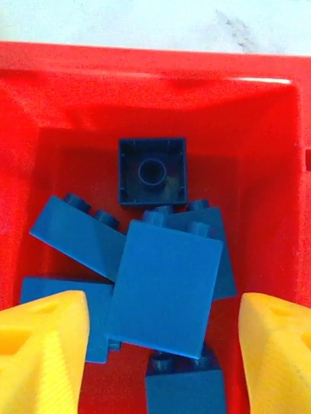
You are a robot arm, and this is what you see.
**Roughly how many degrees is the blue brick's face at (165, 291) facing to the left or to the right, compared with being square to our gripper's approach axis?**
2° right.

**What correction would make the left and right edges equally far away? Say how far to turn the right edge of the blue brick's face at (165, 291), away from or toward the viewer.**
Turn it 1° toward the viewer.

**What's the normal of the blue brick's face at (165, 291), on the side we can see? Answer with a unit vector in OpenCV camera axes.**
(-0.01, -0.14, -0.99)

